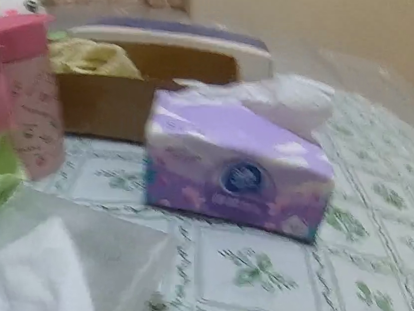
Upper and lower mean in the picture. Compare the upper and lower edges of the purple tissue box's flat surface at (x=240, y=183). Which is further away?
the lower edge
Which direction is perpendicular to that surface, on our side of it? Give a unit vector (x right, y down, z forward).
x=-0.01, y=0.37, z=-0.93
